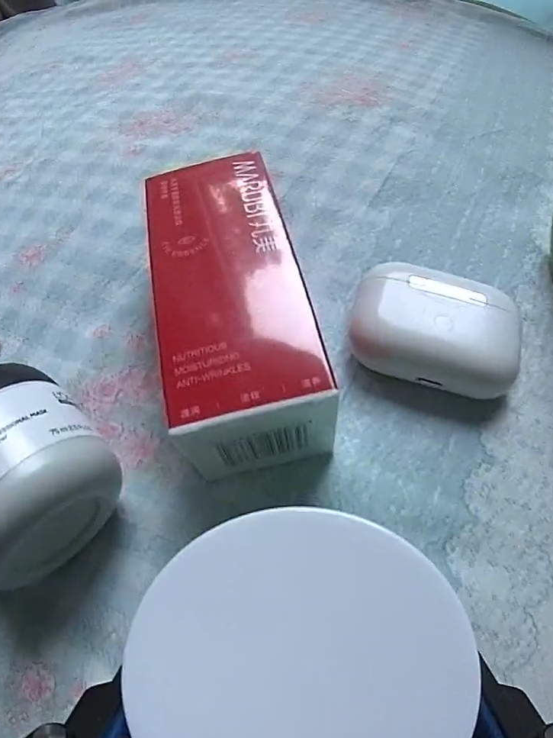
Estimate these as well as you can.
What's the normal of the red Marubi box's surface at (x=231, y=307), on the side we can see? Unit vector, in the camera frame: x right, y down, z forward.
x=-0.08, y=-0.44, z=-0.89
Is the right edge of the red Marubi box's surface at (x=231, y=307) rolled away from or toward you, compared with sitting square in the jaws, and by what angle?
2° toward me.
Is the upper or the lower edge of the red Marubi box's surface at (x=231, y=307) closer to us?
The lower edge.
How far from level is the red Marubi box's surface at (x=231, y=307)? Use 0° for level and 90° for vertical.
1°.
